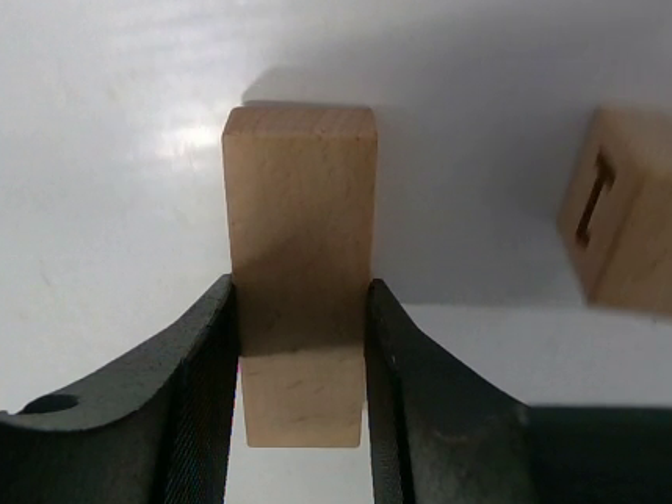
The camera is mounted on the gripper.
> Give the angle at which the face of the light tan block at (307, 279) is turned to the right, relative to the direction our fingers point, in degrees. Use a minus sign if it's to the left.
2
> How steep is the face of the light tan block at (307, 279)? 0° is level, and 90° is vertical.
9°.
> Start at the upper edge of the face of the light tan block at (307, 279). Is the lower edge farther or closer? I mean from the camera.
Farther.
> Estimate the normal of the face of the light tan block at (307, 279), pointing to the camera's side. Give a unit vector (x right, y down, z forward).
(0.04, 0.50, -0.87)
